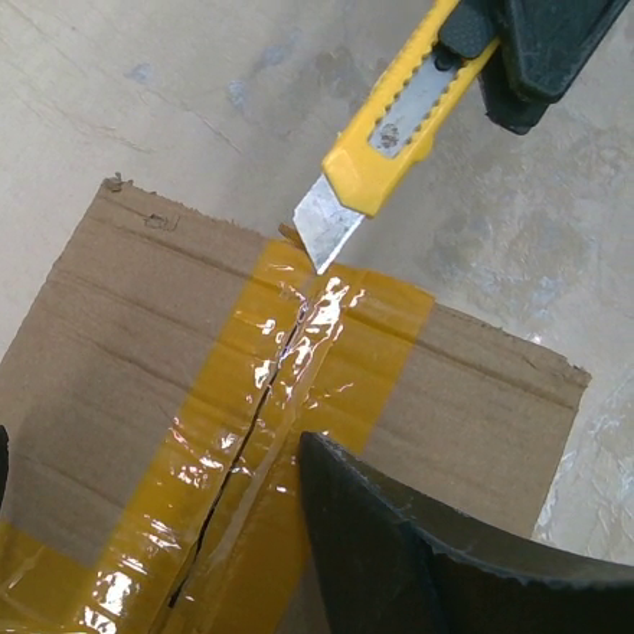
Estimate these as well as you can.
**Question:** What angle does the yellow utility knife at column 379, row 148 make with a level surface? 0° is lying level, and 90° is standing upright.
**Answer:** 6 degrees

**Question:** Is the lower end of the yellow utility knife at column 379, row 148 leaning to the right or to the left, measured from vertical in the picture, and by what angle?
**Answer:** left by 35 degrees

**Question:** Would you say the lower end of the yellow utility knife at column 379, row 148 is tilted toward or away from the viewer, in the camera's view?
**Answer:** toward

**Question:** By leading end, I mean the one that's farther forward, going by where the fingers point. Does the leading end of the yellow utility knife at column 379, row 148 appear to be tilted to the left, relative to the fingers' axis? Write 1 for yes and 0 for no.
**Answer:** 0

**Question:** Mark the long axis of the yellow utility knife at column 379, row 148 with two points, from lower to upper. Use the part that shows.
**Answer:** column 300, row 260 and column 475, row 10

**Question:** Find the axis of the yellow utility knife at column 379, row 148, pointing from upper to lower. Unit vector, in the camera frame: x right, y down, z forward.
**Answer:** [-0.55, 0.81, -0.19]

